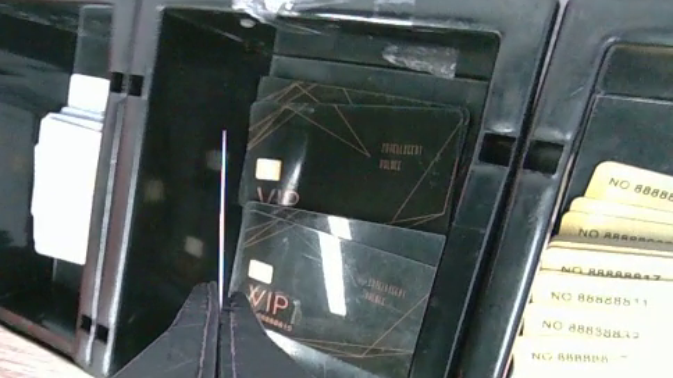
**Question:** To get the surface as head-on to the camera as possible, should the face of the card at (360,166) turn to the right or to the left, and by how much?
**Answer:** Turn it right by 16°.

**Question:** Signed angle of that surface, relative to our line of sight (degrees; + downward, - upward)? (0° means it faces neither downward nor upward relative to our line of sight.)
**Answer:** 3

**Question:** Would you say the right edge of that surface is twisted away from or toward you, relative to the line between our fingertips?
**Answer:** Toward.

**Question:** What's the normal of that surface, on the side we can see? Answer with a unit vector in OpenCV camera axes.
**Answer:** x=-0.32, y=0.08, z=-0.94

